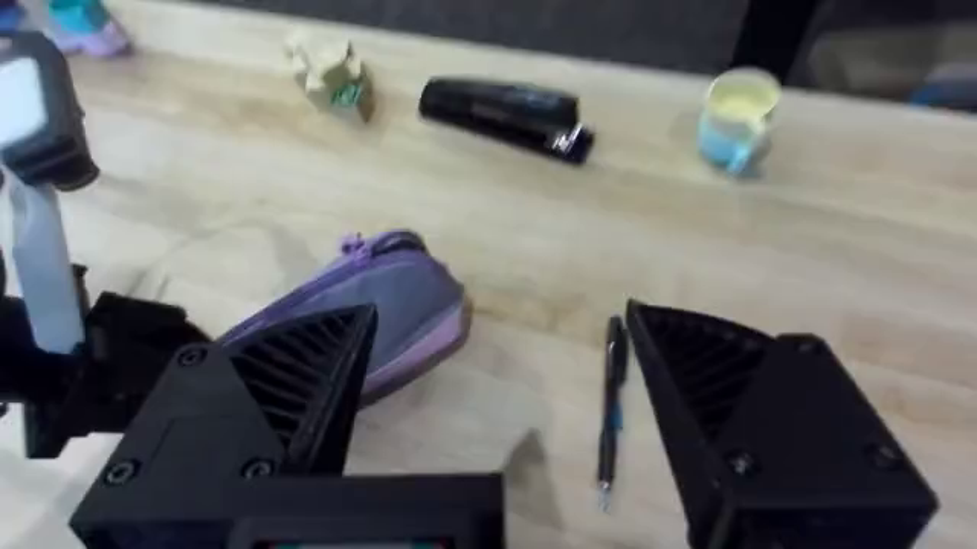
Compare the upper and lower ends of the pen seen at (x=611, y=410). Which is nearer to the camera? the lower end
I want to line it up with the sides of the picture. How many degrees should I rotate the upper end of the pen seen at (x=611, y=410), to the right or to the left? turn it to the left by 5°
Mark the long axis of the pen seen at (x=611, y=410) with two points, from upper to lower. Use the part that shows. (x=619, y=316) and (x=602, y=511)
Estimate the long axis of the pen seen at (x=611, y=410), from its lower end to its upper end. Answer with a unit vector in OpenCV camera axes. x=0.18, y=-0.89, z=0.42
